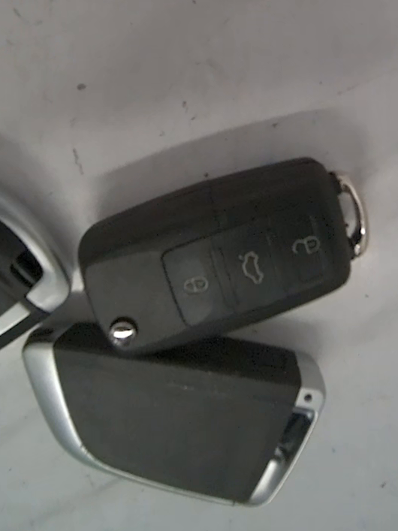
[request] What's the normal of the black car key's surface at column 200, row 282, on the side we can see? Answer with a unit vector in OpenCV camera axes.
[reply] x=-0.02, y=0.51, z=-0.86
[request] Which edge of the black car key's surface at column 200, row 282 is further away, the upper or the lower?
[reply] Lower
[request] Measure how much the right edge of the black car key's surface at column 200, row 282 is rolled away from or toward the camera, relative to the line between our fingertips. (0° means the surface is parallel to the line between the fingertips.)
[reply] 2 deg away
